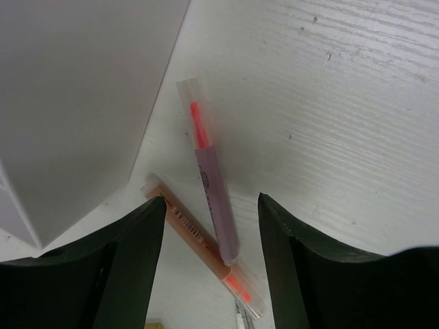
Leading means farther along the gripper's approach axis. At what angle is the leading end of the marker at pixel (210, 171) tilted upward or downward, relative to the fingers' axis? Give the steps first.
Ends: upper (188, 79); lower (233, 264)
Axis, lower to upper (right, down, forward): (-0.22, -0.94, -0.25)
Fingers: (0.00, -0.76, 0.65)
Result: 55° upward
